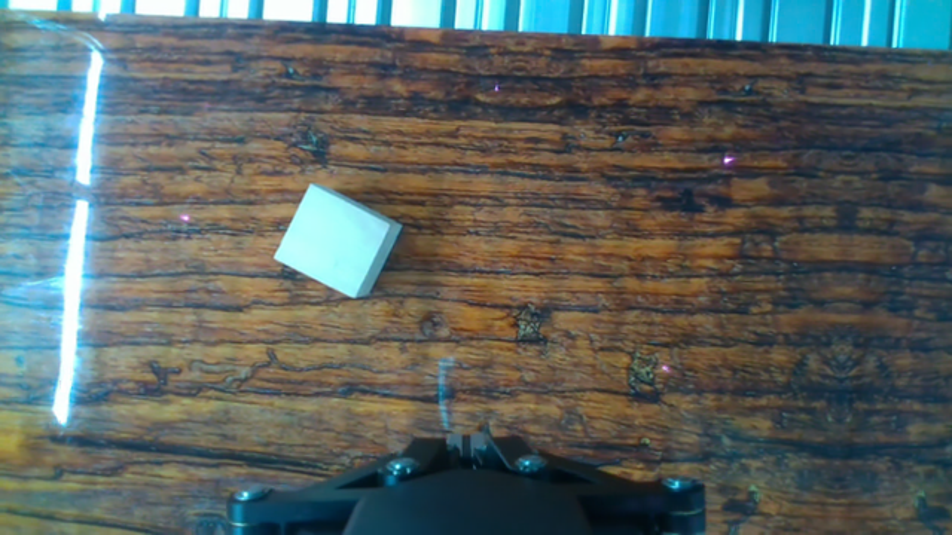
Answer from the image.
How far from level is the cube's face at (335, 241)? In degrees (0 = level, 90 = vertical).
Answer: 1 degree
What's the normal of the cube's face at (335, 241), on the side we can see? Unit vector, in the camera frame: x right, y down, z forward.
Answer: (-0.01, 0.01, -1.00)
